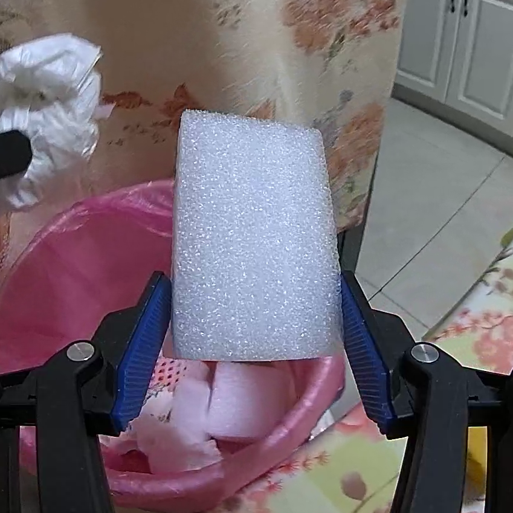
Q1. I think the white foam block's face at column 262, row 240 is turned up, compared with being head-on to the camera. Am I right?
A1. yep

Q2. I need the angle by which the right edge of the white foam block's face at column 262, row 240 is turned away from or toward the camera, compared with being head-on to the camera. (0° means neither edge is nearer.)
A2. 20 degrees away from the camera

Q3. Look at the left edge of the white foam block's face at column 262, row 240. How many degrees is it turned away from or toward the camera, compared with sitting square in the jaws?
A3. 17 degrees toward the camera

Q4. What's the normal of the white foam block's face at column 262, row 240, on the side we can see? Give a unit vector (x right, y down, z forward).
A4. (0.31, -0.27, -0.91)

